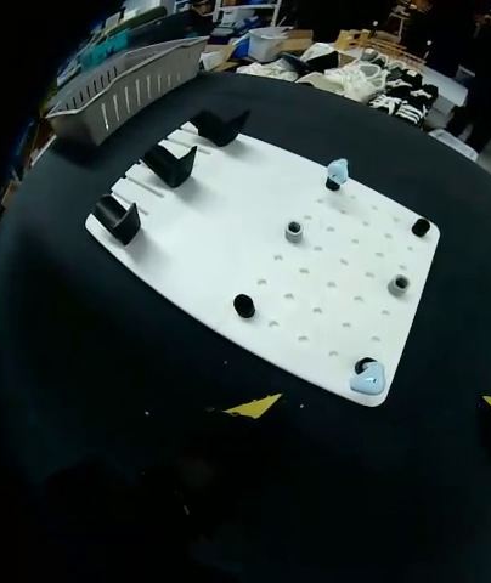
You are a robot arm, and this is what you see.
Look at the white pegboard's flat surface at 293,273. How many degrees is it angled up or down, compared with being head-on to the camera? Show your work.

Normal (right, down, forward): (-0.14, -0.37, -0.92)
Result: up by 26 degrees

